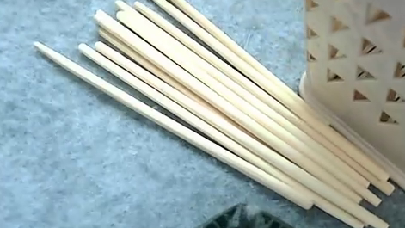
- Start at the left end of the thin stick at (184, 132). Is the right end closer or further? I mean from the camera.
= closer
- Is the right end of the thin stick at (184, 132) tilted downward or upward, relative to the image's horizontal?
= down
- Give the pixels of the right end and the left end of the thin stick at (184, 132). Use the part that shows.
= (310, 205) and (33, 45)
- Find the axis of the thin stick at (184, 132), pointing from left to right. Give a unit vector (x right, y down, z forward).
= [0.76, 0.42, -0.49]
